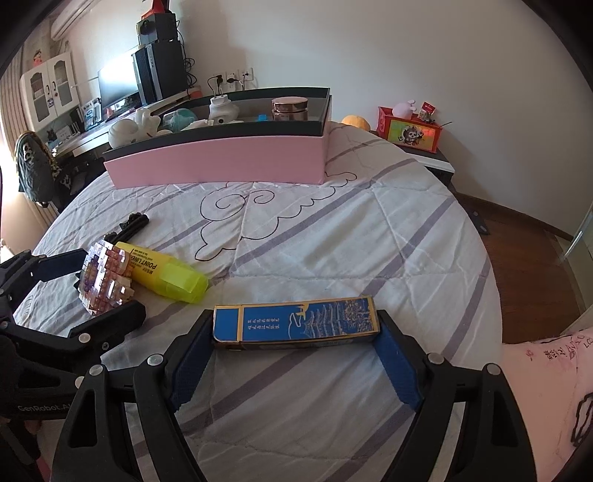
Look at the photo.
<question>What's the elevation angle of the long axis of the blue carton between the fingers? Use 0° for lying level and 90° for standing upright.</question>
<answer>0°</answer>
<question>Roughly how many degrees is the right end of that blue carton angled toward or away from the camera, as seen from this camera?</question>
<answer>1° toward</answer>
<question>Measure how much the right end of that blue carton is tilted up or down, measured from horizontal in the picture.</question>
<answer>3° up</answer>
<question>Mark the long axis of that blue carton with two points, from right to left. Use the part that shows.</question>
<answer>(378, 318) and (212, 326)</answer>
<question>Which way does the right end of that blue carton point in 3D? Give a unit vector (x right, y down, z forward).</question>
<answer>[1.00, -0.05, 0.00]</answer>
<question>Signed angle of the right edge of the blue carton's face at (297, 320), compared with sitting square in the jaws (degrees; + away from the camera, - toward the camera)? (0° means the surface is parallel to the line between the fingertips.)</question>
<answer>-3</answer>
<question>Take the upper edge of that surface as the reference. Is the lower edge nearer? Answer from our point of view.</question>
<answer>yep</answer>
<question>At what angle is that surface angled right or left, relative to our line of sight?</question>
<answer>2° left</answer>
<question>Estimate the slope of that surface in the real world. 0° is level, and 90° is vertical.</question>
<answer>4°</answer>
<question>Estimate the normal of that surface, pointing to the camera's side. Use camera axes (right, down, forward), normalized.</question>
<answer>[-0.04, -0.65, -0.76]</answer>
